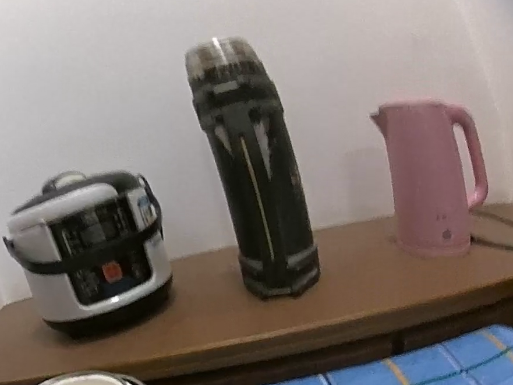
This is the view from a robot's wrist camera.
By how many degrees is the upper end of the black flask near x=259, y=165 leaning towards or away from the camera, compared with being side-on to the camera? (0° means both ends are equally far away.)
Towards by 2°
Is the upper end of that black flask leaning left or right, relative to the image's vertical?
Left
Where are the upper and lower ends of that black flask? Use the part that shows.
x=214, y=38 and x=285, y=298
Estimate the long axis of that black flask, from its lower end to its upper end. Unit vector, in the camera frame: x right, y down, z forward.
[-0.21, -0.97, -0.11]
